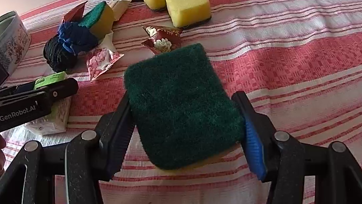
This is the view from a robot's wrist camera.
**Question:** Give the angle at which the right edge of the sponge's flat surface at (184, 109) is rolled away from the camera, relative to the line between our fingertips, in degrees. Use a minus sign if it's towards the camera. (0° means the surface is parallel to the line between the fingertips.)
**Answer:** -6

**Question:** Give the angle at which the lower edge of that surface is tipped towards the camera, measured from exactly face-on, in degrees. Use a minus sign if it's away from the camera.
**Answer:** 18

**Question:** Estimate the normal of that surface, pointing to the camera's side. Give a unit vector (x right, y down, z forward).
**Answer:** x=-0.11, y=-0.34, z=-0.93

